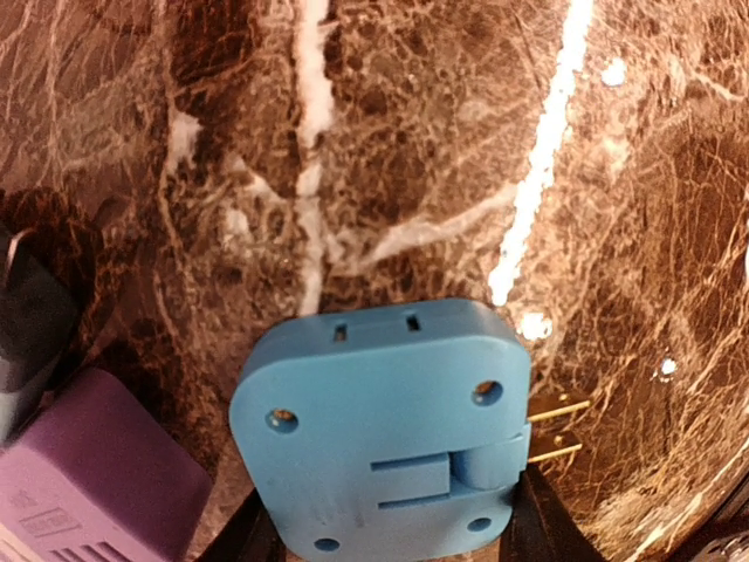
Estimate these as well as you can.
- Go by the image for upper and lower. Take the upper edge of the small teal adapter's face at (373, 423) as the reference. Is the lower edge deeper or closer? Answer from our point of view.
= deeper
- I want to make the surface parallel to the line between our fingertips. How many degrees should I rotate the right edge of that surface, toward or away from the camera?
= turn it 3° toward the camera
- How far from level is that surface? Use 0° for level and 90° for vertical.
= 3°
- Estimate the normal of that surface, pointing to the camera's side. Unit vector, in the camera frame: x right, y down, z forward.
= [0.07, 0.33, -0.94]
